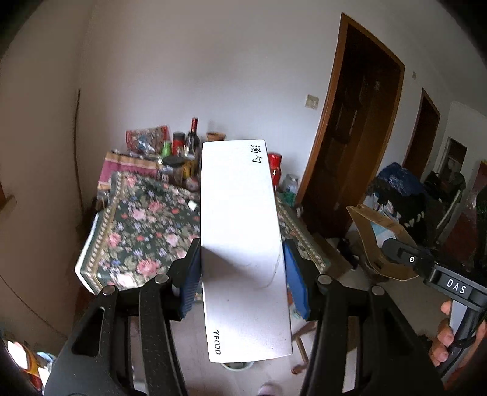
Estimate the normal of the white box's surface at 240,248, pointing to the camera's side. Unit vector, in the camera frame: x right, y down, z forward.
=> (0.02, -0.42, -0.91)
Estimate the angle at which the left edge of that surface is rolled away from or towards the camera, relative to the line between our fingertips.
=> 0 degrees
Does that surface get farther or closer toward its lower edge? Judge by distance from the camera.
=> closer
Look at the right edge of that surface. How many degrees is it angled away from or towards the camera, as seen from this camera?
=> 0 degrees
